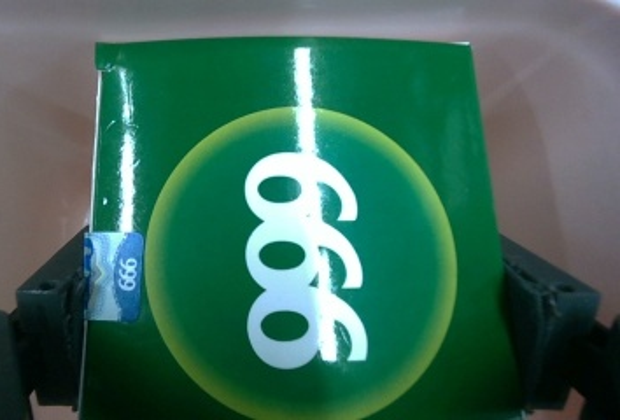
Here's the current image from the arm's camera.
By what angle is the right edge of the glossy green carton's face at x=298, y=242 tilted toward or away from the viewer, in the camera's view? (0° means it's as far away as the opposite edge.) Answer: 8° away
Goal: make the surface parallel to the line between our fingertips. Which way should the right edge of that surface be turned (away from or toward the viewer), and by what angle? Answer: 0°
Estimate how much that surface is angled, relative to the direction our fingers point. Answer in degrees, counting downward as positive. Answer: -27
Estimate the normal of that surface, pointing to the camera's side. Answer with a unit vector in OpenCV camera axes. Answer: [0.16, -0.16, -0.97]
